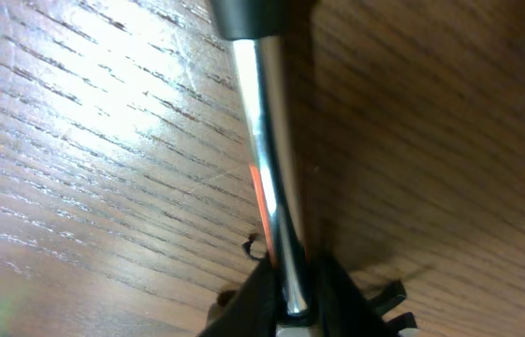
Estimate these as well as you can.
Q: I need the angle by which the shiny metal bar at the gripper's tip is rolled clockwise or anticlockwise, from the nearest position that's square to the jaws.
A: anticlockwise by 6°
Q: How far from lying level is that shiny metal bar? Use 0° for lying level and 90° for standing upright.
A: 6°
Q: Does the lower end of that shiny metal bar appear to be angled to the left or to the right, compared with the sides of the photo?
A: right
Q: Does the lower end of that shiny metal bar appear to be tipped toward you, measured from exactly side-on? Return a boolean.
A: false
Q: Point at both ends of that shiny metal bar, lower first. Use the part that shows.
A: [296, 316] and [254, 38]
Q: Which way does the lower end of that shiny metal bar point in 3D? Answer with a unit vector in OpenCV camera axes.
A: (0.15, 0.87, 0.46)
